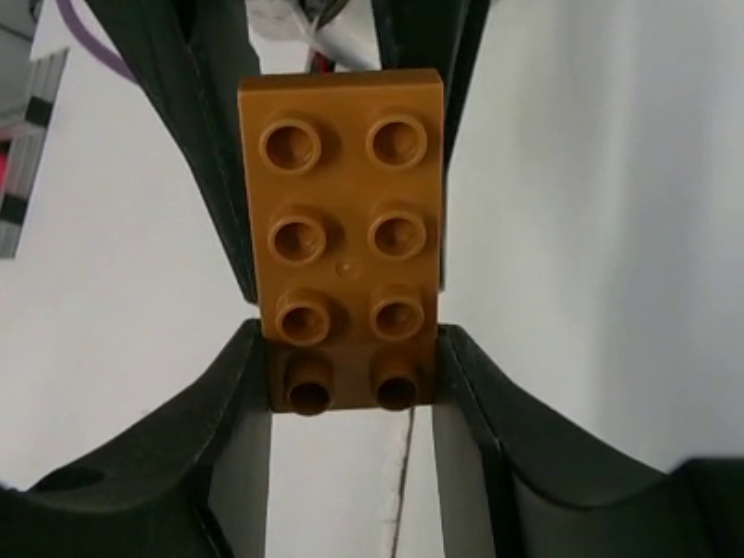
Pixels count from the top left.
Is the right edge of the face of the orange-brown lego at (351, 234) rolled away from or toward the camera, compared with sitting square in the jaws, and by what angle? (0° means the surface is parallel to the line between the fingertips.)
away from the camera by 3 degrees
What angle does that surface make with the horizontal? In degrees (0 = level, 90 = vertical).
60 degrees
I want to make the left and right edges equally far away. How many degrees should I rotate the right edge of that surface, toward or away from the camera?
turn it toward the camera by 3 degrees
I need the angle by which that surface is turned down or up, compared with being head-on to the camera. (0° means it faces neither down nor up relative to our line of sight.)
down by 28 degrees
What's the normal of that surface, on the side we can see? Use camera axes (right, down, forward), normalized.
x=0.07, y=0.52, z=-0.85
